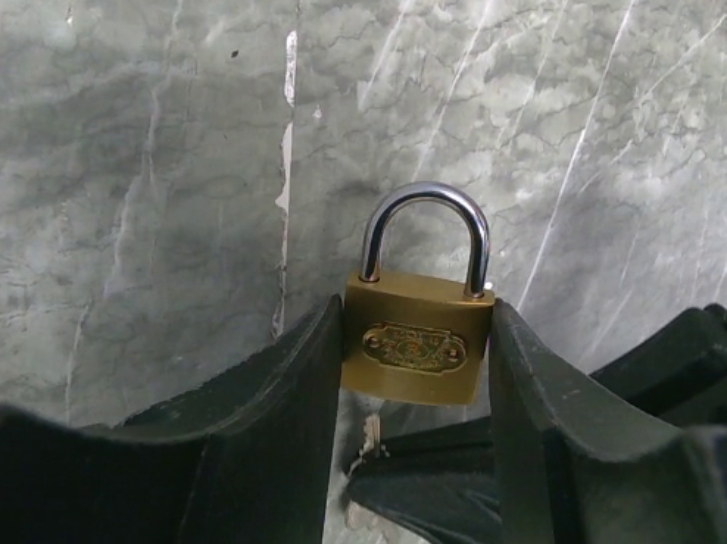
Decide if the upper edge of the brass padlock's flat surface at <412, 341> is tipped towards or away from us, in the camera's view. towards us
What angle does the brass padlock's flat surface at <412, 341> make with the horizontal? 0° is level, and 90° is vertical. 45 degrees
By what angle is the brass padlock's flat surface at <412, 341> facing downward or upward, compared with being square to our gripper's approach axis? upward by 27 degrees
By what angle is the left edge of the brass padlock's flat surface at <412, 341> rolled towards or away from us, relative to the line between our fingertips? away from us by 1 degree
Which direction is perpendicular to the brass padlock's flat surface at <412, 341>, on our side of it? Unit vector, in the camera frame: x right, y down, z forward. x=-0.15, y=0.45, z=-0.88
